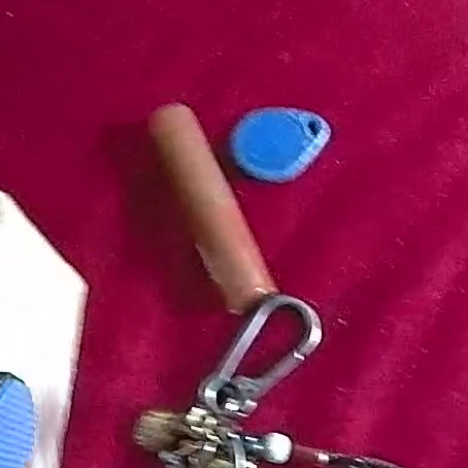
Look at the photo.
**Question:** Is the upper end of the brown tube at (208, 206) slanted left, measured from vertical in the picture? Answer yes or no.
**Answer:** yes

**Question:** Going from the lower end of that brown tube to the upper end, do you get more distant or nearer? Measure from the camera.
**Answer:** more distant

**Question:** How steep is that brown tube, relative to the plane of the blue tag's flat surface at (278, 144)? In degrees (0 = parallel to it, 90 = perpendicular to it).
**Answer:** 2 degrees

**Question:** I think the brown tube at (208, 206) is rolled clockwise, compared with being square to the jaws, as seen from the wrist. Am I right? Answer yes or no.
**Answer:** no

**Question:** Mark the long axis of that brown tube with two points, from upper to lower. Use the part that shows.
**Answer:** (164, 106) and (254, 306)

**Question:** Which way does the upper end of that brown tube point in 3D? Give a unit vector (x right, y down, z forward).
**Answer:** (-0.39, -0.85, 0.34)

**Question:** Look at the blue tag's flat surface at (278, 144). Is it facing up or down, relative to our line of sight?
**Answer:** up

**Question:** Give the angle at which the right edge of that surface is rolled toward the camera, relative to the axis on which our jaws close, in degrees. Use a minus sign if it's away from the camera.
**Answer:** 1

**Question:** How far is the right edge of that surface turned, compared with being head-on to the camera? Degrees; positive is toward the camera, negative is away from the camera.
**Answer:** 3

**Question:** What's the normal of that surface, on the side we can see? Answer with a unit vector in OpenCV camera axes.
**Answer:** (-0.11, -0.29, -0.95)

